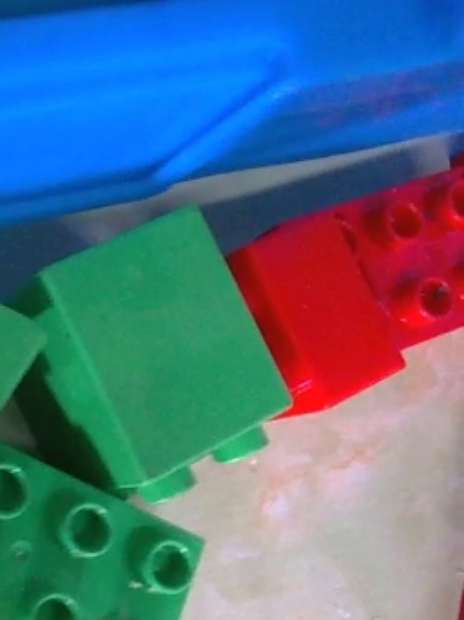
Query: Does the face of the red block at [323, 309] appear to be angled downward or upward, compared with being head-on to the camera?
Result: upward
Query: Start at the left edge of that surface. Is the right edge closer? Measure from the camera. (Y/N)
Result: N
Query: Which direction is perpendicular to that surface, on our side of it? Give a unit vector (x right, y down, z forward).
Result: x=0.58, y=-0.27, z=-0.77
